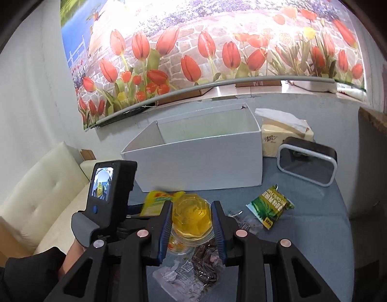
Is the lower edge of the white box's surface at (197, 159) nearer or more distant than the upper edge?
more distant
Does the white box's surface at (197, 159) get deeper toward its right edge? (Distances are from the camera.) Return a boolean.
false
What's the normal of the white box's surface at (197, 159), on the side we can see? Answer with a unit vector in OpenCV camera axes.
[-0.17, 0.52, -0.83]
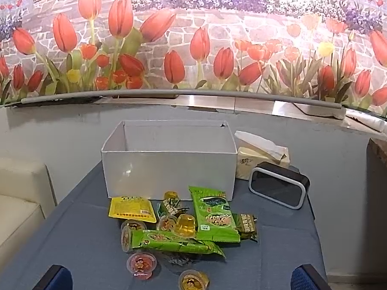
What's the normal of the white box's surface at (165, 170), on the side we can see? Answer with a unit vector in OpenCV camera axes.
[0.01, 0.41, -0.91]
